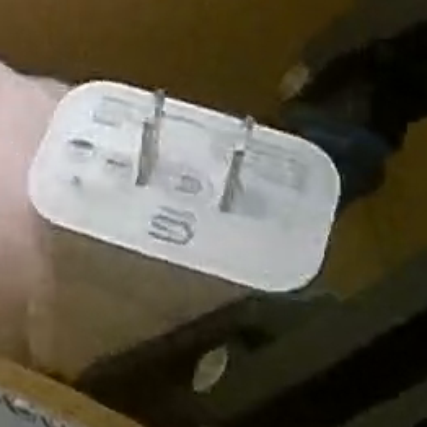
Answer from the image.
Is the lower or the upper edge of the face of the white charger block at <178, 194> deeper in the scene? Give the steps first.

Normal (right, down, forward): x=0.08, y=-0.45, z=-0.89
Result: Upper

